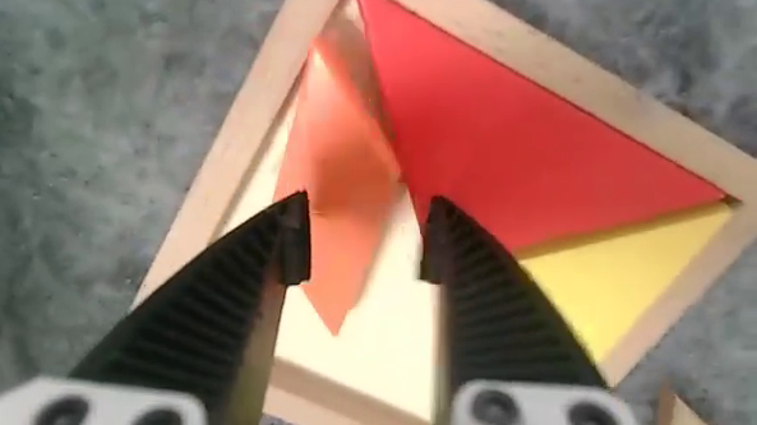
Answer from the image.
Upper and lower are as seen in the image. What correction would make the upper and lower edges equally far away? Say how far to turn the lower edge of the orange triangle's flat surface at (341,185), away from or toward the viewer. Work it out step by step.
Normal (right, down, forward): (-0.09, 0.53, -0.84)
Result: Turn it 30 degrees toward the viewer.
